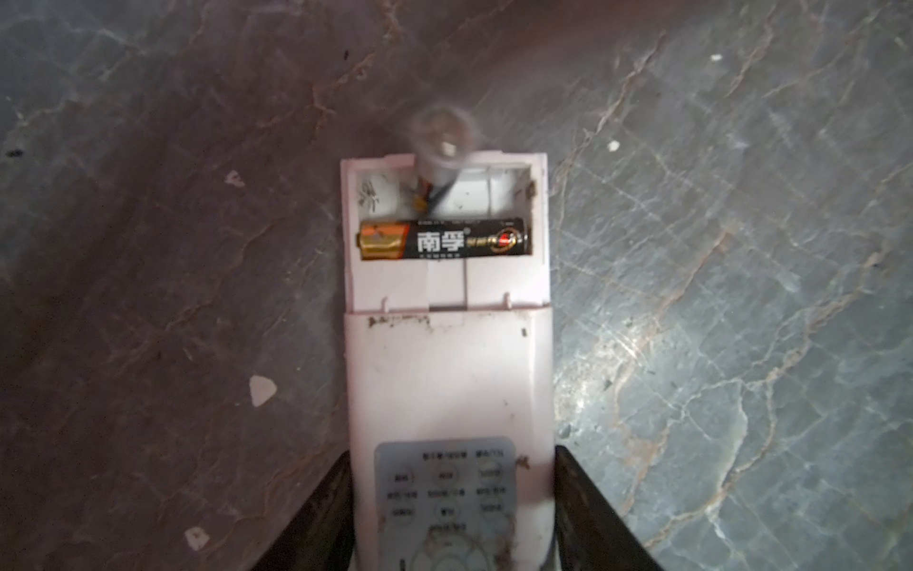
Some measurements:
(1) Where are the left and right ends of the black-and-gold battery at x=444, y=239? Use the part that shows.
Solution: x=357, y=242 and x=530, y=237
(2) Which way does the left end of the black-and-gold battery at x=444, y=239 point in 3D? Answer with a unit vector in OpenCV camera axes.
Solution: x=-1.00, y=0.02, z=-0.01
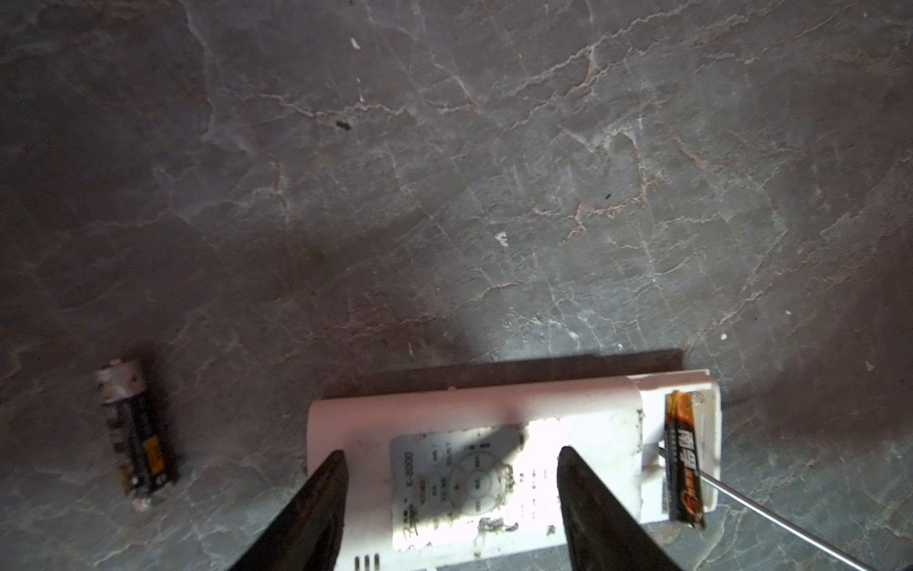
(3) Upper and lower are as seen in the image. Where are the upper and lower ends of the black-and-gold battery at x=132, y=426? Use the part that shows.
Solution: x=113, y=360 and x=152, y=492
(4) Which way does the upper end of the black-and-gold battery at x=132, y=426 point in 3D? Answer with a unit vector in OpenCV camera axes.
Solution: x=-0.20, y=-0.97, z=-0.10
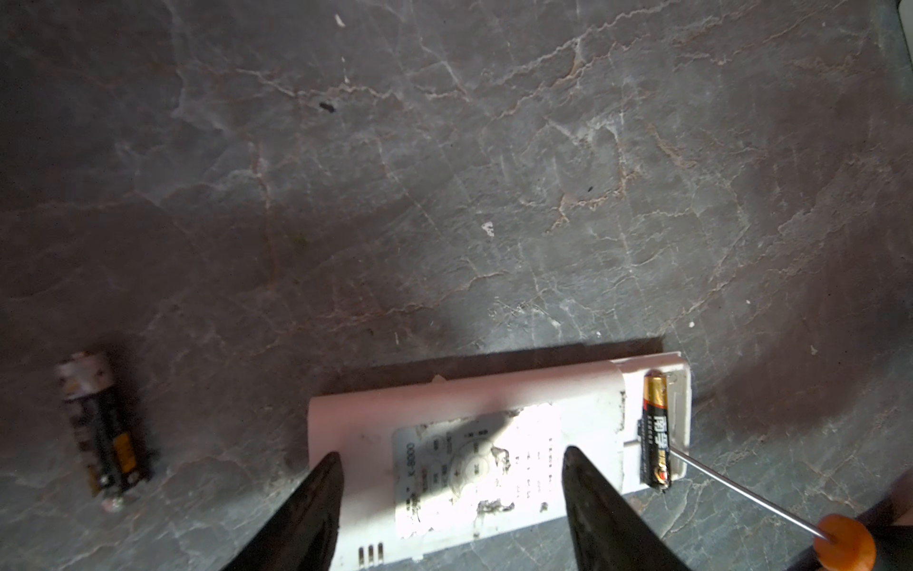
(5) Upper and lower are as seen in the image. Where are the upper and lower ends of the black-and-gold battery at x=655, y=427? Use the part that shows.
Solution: x=654, y=371 and x=656, y=488
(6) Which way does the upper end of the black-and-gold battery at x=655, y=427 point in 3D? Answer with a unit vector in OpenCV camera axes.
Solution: x=-0.04, y=-1.00, z=-0.05
